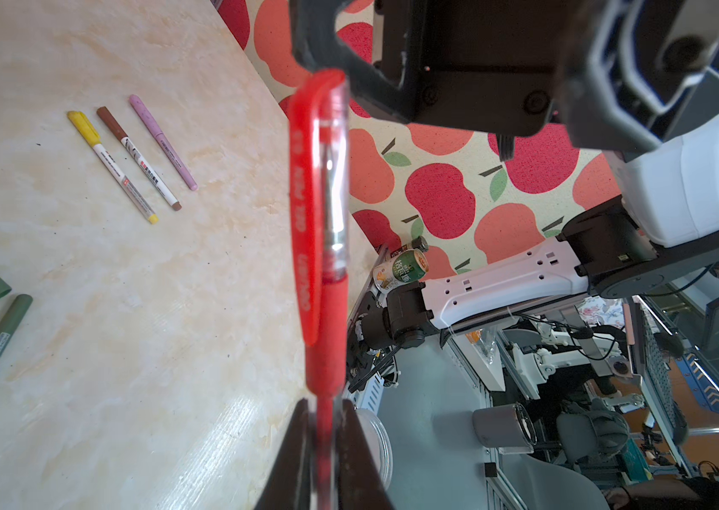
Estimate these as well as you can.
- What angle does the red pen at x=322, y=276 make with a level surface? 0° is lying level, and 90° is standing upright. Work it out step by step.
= Ends: upper x=316, y=70; lower x=328, y=509
Axis, lower to upper (right, down, forward): [0.02, -0.92, -0.39]
Up: [0.77, -0.42, -0.48]
Result: 36 deg
